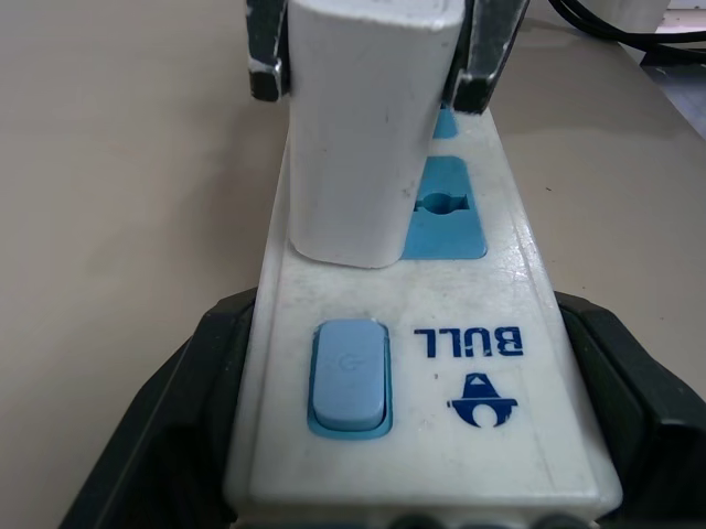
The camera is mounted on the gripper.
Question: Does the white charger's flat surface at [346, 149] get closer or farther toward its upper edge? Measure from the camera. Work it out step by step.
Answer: Normal (right, down, forward): x=-0.11, y=0.68, z=-0.72
Result: closer

